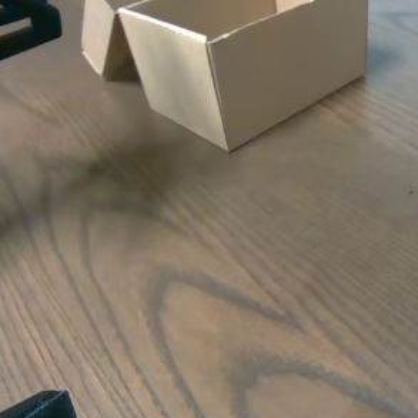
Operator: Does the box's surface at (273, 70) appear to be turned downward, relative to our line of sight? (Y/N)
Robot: Y
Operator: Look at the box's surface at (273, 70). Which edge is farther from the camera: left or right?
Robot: The right edge.
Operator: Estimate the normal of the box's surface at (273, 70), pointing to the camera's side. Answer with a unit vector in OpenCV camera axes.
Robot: x=0.60, y=0.45, z=-0.66
